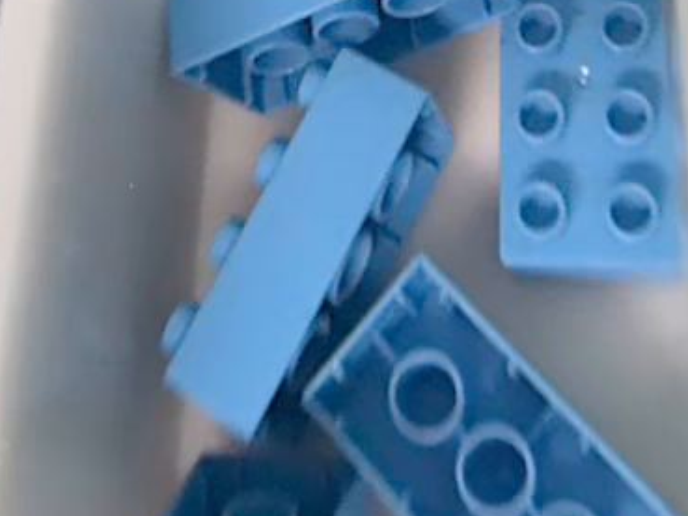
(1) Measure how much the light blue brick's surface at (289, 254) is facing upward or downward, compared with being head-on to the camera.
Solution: 13° up
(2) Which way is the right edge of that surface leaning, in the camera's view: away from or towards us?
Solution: Towards
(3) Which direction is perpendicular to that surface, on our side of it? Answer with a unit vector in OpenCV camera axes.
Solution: (-0.23, -0.21, -0.95)
